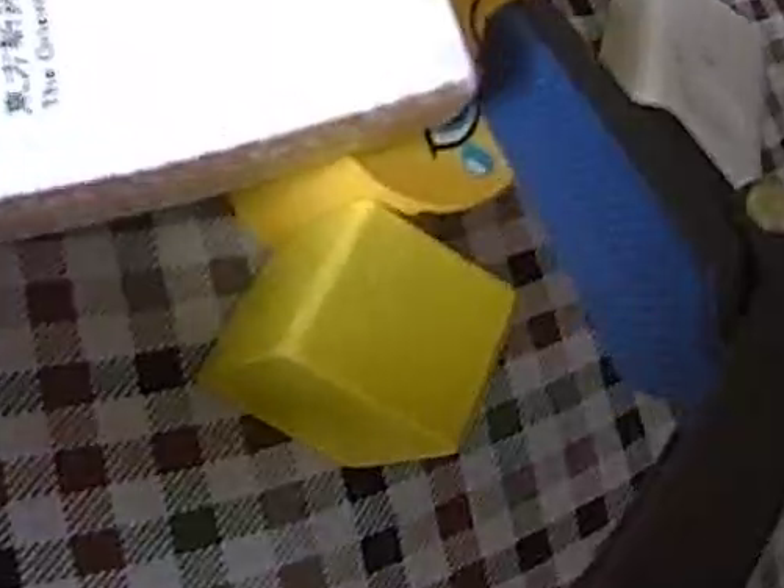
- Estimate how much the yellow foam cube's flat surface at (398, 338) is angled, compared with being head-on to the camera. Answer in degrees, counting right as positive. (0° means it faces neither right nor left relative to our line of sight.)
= 33
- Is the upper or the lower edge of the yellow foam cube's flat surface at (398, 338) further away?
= upper
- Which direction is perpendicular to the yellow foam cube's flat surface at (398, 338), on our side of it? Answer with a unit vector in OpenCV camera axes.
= x=0.52, y=-0.20, z=-0.83
